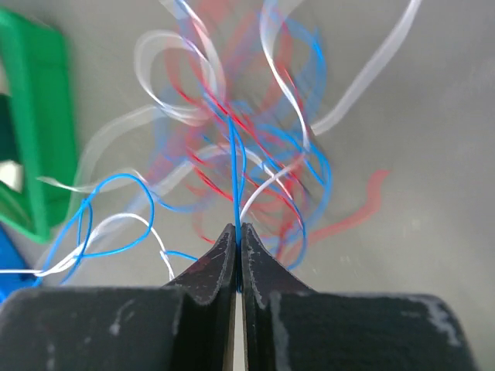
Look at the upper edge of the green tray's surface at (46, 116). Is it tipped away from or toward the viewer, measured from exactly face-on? toward
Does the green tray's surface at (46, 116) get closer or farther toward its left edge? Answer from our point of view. closer
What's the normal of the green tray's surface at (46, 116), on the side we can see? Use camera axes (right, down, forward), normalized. (0.95, 0.21, -0.23)
